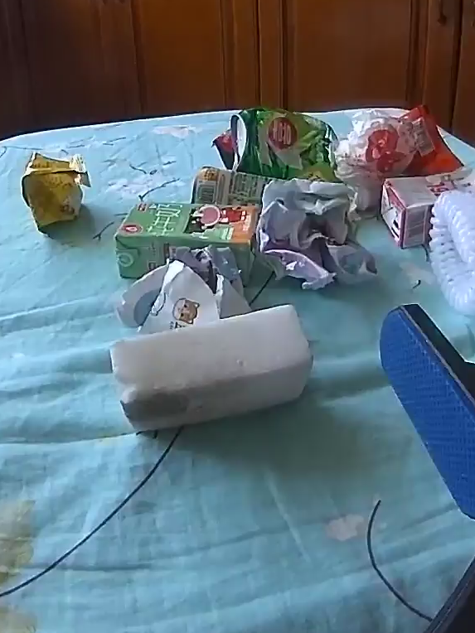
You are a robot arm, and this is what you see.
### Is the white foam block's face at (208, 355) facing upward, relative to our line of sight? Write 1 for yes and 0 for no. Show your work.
Normal (right, down, forward): [0.02, -0.44, -0.90]
Result: 1

